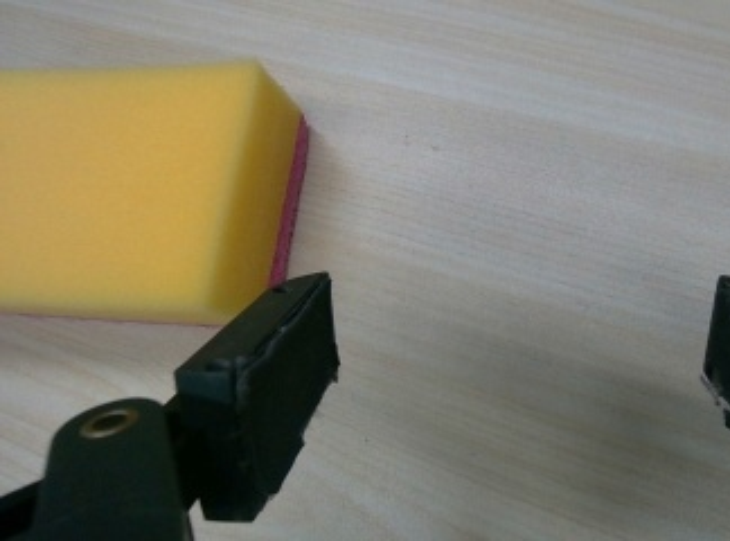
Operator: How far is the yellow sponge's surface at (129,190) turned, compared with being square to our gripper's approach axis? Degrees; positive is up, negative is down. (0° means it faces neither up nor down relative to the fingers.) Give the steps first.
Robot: Normal (right, down, forward): x=-0.33, y=-0.24, z=-0.91
Fingers: x=0.21, y=-0.31, z=0.93
Result: 32
